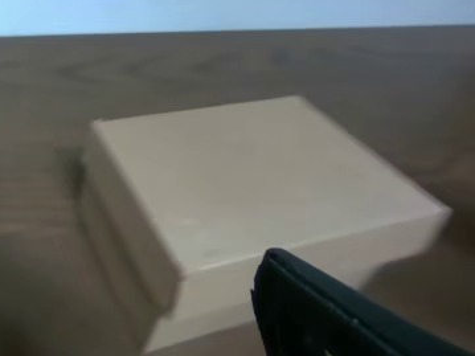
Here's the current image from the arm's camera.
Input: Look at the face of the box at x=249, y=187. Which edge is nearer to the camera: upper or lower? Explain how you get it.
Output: Normal (right, down, forward): (0.33, -0.71, -0.62)
Result: Lower.
